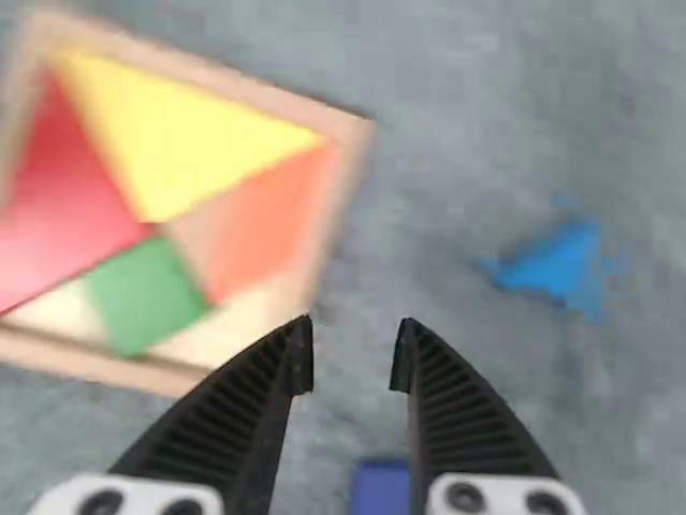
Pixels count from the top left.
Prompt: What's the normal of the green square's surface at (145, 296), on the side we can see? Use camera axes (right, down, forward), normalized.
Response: x=0.10, y=0.16, z=-0.98

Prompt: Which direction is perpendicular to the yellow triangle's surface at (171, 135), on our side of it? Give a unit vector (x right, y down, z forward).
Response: x=0.12, y=0.17, z=-0.98

